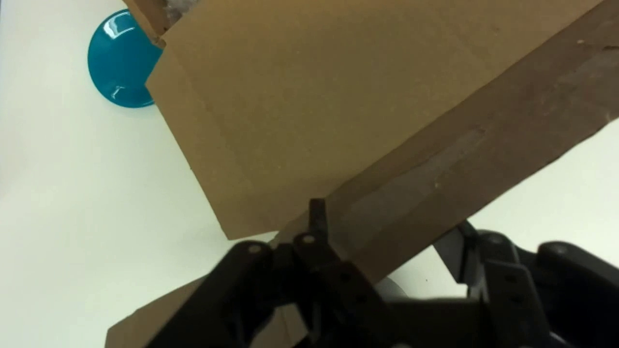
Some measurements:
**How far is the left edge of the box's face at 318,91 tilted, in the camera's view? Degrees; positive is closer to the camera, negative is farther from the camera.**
-16

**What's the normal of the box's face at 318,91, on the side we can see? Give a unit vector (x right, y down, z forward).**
[-0.30, -0.05, -0.95]

